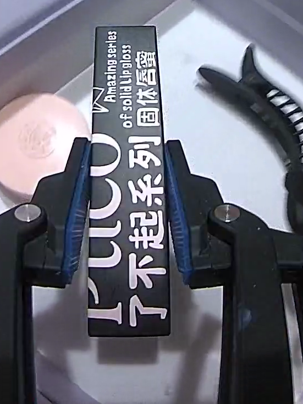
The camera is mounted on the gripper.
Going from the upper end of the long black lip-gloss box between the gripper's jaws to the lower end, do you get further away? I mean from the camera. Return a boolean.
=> False
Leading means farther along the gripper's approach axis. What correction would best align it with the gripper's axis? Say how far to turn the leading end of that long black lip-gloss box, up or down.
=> Turn it down by 38°
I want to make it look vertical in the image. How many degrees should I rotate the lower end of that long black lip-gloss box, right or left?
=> Turn it left by 1°
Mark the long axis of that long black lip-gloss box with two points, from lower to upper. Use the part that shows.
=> column 129, row 338 and column 125, row 25
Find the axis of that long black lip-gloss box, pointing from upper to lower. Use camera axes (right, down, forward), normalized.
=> [0.04, 0.98, -0.21]
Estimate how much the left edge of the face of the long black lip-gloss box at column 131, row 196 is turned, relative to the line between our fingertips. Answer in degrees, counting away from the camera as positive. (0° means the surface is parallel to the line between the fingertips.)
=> 2
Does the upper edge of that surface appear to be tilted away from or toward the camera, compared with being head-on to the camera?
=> Away from the camera
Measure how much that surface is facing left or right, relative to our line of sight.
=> 0°
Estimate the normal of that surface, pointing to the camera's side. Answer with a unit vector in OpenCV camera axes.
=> [0.05, -0.21, -0.98]
